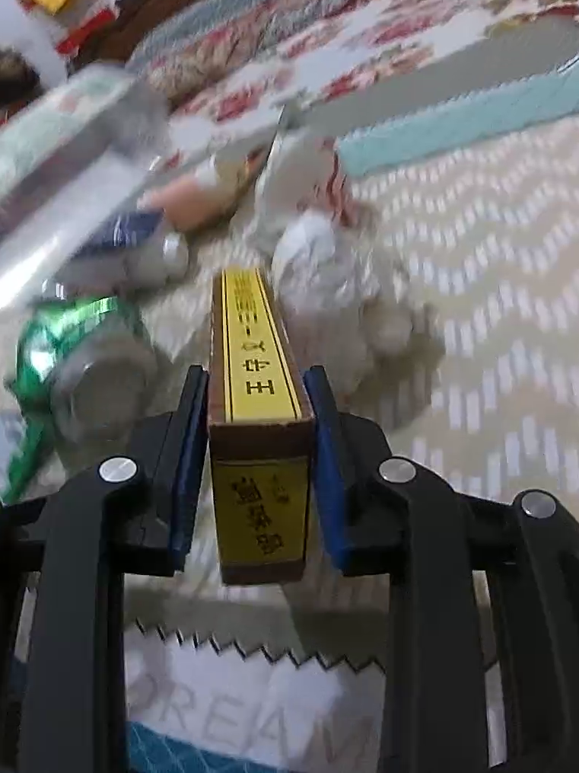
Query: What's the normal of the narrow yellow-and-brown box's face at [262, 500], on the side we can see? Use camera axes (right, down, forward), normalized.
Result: x=0.11, y=0.43, z=-0.90
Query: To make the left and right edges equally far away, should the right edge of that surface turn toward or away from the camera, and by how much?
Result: turn it 4° toward the camera
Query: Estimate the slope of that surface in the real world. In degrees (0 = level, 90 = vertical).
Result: 70°
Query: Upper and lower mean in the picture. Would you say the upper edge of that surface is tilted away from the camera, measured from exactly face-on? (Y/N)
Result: N
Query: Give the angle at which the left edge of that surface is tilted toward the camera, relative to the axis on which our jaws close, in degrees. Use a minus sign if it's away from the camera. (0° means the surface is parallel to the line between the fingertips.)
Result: 2
